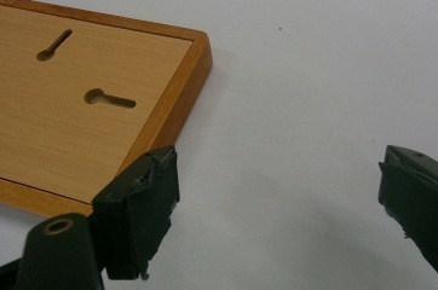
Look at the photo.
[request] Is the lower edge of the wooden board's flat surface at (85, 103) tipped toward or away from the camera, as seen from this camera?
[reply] toward the camera
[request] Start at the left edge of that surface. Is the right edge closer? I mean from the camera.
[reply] yep
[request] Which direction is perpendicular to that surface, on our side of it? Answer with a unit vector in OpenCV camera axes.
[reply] (-0.10, -0.48, -0.87)
